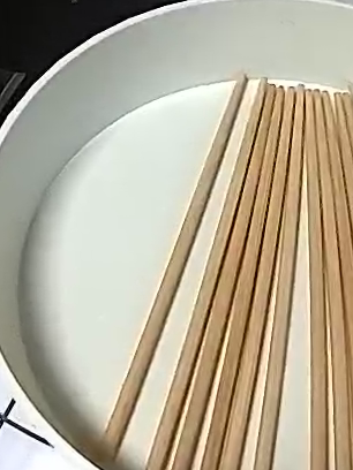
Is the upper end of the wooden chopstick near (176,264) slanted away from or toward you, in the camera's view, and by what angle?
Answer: away by 32 deg
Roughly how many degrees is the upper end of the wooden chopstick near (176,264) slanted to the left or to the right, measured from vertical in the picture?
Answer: right by 20 deg
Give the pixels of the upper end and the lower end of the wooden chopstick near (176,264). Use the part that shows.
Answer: (242,74) and (106,453)
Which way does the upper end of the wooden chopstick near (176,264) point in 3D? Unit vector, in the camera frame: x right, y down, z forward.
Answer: [0.29, -0.80, 0.52]
